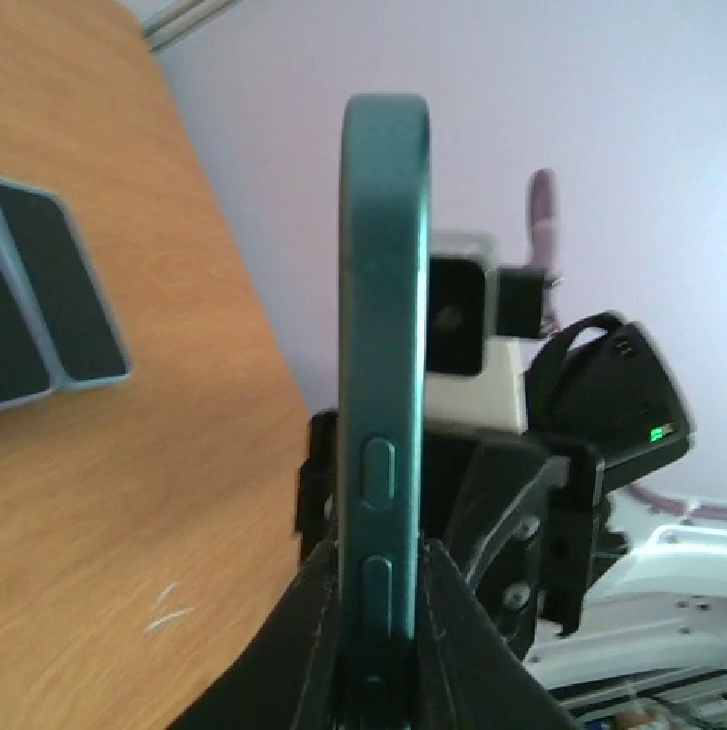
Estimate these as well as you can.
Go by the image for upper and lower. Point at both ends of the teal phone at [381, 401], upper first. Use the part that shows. [385, 95] and [377, 729]
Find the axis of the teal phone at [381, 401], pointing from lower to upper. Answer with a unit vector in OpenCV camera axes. [0.01, -0.98, -0.19]
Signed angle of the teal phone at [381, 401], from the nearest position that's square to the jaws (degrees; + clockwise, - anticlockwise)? 0
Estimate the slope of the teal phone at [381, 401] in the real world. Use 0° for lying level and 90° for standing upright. 26 degrees
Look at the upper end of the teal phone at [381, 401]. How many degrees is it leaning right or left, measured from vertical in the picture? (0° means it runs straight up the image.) 1 degree right
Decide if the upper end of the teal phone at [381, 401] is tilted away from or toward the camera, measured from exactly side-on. toward the camera
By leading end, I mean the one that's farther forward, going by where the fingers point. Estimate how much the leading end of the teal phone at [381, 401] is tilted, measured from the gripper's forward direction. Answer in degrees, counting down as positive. -75
